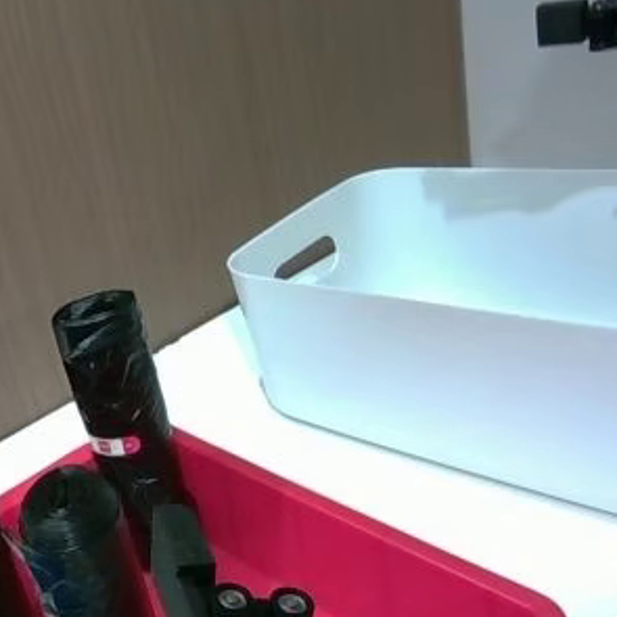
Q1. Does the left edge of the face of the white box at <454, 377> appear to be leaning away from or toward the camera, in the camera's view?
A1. Away.

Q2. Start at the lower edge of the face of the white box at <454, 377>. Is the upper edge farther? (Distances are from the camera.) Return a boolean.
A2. False

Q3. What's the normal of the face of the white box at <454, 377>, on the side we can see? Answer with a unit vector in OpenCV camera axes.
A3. [-0.54, 0.51, -0.67]

